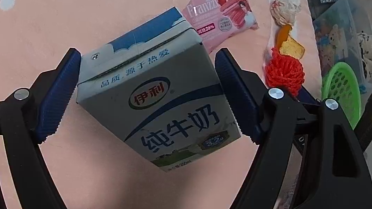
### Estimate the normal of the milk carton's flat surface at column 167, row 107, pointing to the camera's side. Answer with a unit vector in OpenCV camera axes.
[0.24, 0.69, -0.68]

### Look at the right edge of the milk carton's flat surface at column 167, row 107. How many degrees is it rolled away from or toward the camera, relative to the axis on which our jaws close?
4° away from the camera

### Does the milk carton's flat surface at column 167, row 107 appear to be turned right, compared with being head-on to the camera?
yep

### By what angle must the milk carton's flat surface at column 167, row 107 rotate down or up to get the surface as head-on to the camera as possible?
turn it 45° up

